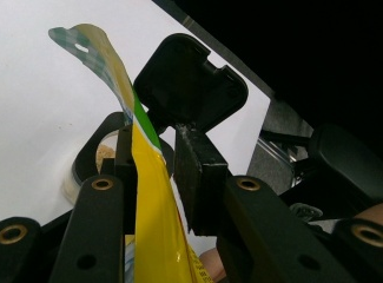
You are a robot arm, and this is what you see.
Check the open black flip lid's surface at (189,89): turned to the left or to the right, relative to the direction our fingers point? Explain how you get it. Normal (right, down, forward): x=-0.27, y=0.65, z=-0.71
Fingers: x=-0.21, y=-0.32, z=0.92
Result: to the left
